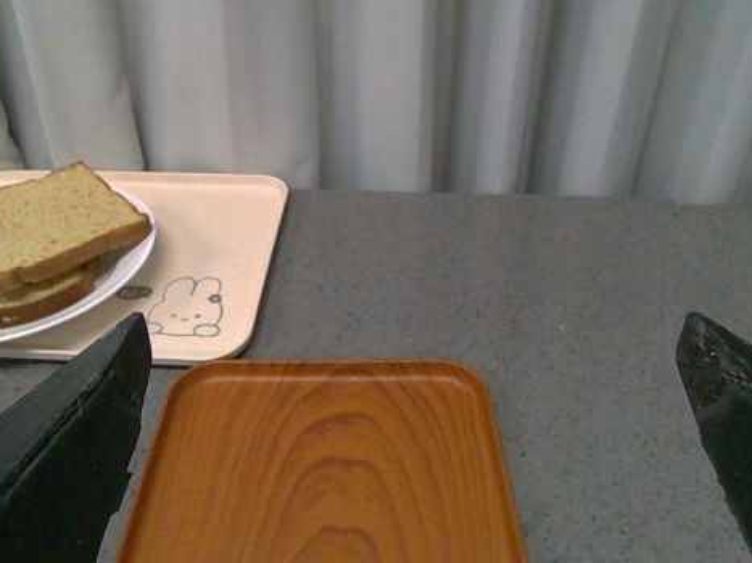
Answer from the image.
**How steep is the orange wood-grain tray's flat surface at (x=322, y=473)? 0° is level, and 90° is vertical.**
2°

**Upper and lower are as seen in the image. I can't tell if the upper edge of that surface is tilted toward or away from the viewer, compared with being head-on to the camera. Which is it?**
away

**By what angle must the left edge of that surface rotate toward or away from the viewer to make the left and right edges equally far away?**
turn it toward the viewer by 3°

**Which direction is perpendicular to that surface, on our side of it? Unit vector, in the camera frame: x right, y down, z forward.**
(0.01, -0.77, -0.64)

